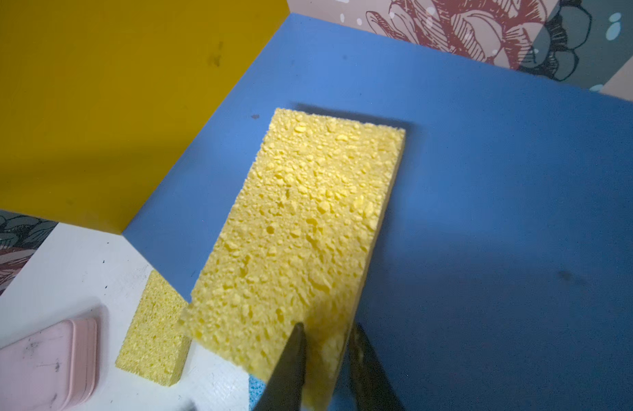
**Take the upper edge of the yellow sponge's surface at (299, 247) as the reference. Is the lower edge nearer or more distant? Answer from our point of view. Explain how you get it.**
Normal (right, down, forward): (-0.24, -0.33, -0.91)
Result: Nearer.

